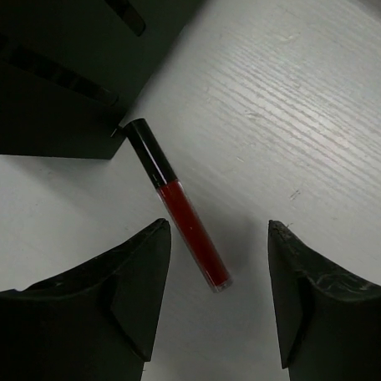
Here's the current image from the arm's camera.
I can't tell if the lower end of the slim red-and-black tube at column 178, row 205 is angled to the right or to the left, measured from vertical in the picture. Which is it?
Right.
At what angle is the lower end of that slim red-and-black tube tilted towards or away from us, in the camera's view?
3 degrees away.
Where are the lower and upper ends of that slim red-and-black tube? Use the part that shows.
column 224, row 288 and column 131, row 122
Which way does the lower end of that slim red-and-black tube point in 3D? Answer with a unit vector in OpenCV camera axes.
[0.48, 0.88, 0.02]
